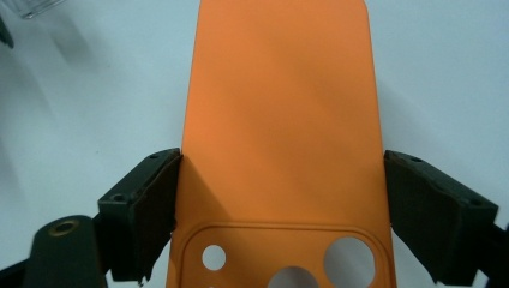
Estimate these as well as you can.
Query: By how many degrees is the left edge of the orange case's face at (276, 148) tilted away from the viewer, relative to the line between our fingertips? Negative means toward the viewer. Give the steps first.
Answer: Normal (right, down, forward): x=-0.01, y=-0.30, z=-0.95
Line between the fingertips: x=1.00, y=0.01, z=0.01
Result: 1
